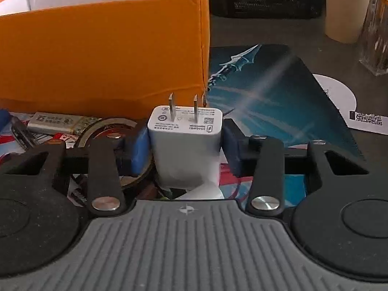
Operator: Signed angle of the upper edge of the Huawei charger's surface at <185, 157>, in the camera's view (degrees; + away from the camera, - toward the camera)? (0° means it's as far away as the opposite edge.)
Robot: -43
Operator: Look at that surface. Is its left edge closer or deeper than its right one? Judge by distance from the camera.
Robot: Deeper
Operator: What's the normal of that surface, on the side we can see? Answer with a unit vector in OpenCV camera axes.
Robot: x=-0.11, y=0.65, z=-0.75
